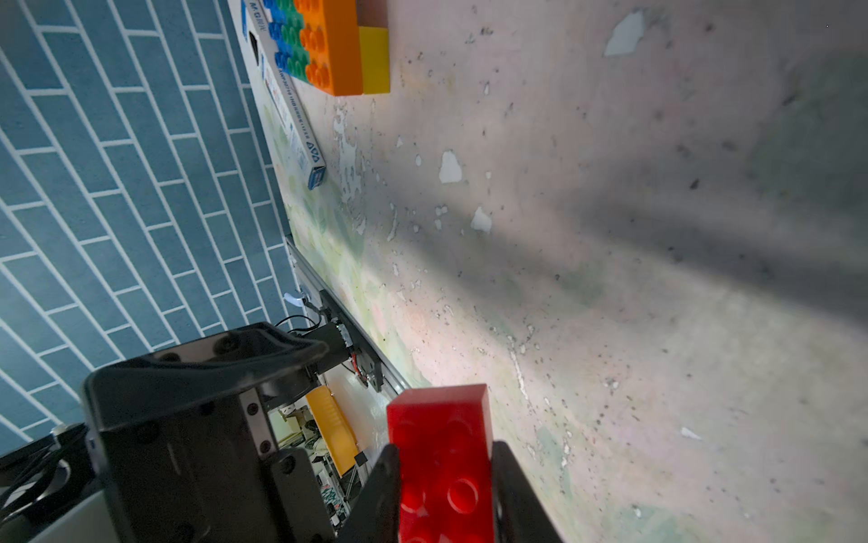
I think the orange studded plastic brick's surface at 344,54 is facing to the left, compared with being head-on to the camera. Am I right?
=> no
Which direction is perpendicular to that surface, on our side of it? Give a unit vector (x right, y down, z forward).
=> (0.58, 0.52, -0.62)
